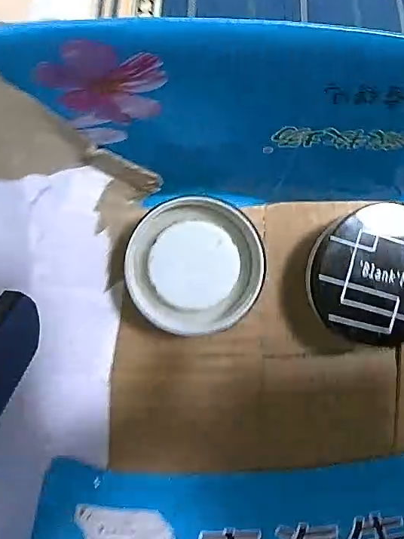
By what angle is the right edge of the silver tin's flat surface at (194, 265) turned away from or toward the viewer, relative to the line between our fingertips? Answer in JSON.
{"direction": "away", "degrees": 6}
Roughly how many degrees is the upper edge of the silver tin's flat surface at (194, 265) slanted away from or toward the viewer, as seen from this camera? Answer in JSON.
{"direction": "toward", "degrees": 4}
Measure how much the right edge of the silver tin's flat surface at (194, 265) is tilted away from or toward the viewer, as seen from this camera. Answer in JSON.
{"direction": "away", "degrees": 3}
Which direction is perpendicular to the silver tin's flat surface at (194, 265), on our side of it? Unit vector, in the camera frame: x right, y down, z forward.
x=0.07, y=0.08, z=-0.99
